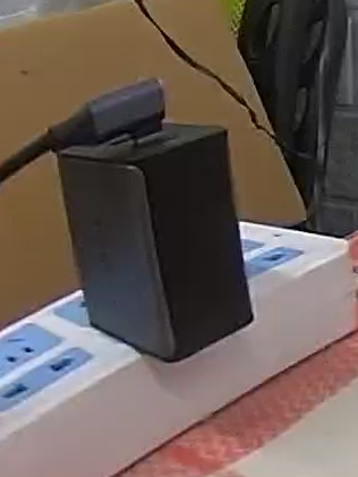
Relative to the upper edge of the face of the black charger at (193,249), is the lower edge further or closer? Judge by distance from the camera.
further
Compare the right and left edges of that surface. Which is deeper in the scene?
right
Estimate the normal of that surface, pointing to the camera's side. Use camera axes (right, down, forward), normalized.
[0.43, 0.15, -0.89]
